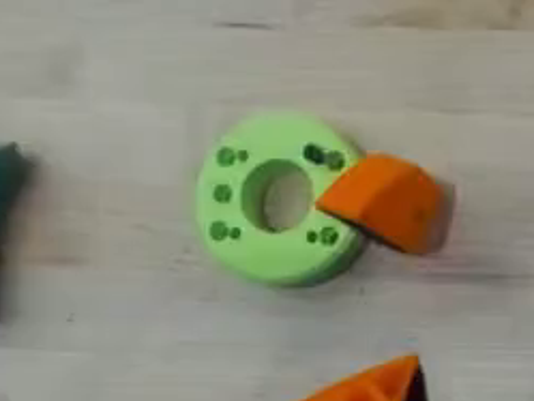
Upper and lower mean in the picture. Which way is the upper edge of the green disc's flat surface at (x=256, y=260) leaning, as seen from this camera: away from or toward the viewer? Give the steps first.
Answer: Normal (right, down, forward): x=-0.46, y=-0.23, z=-0.86
Result: Away
